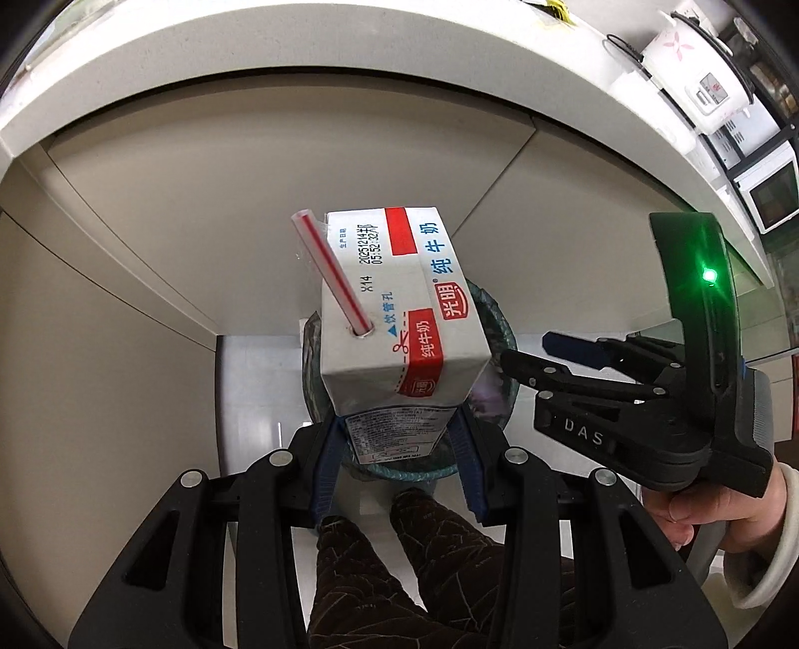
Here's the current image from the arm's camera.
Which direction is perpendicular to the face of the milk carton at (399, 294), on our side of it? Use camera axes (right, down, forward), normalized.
x=0.04, y=-0.56, z=-0.83

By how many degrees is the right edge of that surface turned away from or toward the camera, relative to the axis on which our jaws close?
Away from the camera by 1 deg

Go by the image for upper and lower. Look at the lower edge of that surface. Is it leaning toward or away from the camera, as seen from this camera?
Toward the camera

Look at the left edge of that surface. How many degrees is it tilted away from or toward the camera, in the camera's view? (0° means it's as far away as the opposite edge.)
Toward the camera by 3 deg

